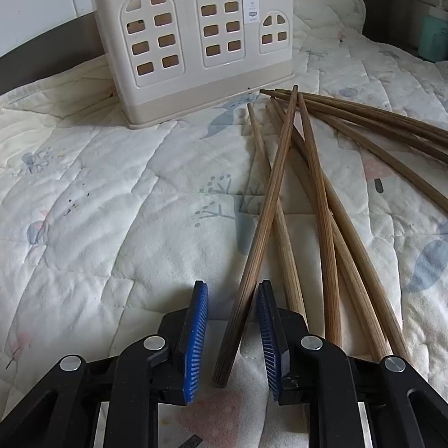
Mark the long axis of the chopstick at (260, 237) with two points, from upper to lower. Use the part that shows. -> (297, 86) and (217, 386)
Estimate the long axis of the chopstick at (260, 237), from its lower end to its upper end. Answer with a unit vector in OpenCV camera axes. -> (0.29, -0.78, 0.55)
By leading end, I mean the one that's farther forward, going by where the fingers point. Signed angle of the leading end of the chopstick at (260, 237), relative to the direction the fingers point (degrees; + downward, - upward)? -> -38
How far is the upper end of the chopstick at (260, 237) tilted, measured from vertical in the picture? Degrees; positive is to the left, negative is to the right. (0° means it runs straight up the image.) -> -15
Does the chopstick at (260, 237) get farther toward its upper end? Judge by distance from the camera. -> yes
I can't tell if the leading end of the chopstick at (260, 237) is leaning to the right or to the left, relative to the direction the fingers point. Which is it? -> to the right
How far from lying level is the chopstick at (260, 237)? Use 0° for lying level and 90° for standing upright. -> 1 degree
